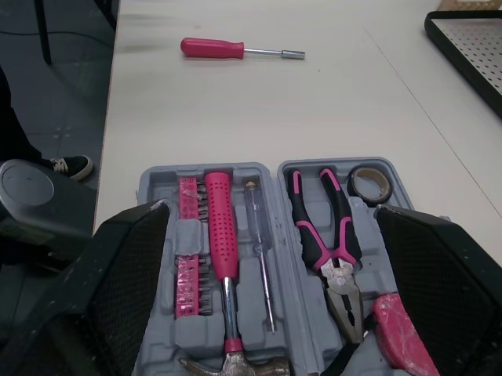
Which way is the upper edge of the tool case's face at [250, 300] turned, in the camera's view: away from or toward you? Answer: away
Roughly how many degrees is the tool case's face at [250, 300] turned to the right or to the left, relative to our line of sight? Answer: right by 2°
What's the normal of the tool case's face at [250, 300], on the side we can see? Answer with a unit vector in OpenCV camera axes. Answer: [0.03, -0.54, -0.84]
